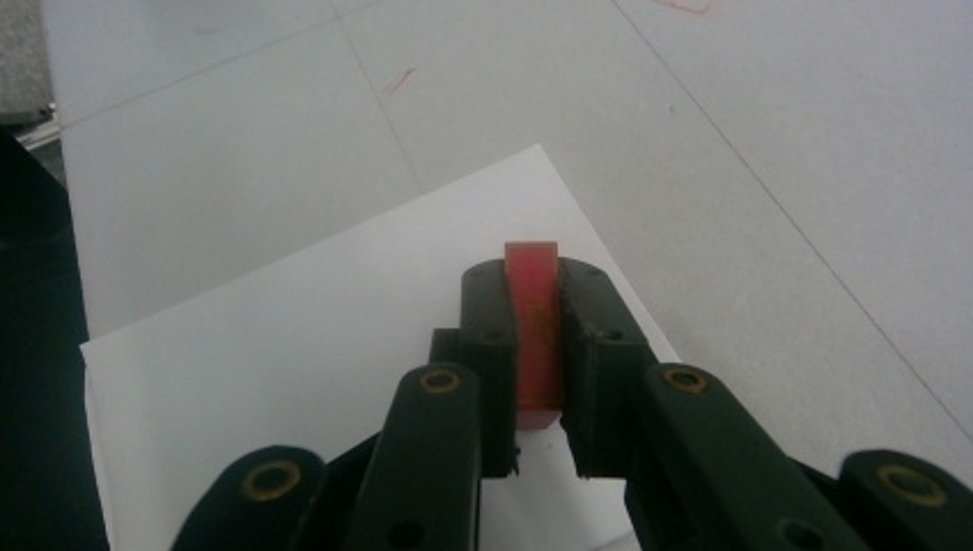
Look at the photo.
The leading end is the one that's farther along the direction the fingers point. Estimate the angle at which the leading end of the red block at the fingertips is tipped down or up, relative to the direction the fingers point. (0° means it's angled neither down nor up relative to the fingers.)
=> 42° up
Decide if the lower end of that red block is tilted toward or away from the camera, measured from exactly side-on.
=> Toward the camera
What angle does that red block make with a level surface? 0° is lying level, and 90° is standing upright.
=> 8°
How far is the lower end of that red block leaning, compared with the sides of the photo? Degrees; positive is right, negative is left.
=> 4
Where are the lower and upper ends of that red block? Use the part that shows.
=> (x=543, y=428) and (x=529, y=243)
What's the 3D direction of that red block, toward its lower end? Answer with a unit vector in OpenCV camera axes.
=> [0.02, 0.87, -0.50]
